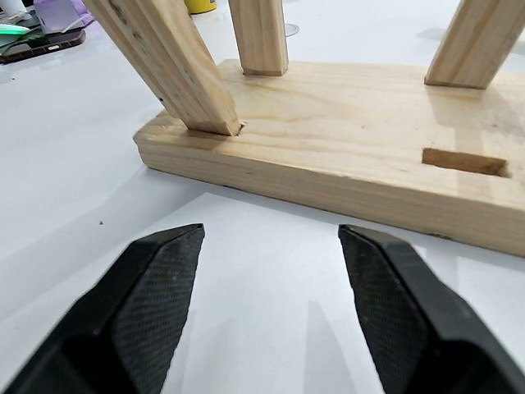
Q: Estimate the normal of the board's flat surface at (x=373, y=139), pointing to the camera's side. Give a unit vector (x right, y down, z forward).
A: x=-0.13, y=-0.68, z=-0.72
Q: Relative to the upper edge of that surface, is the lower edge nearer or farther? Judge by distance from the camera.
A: Nearer
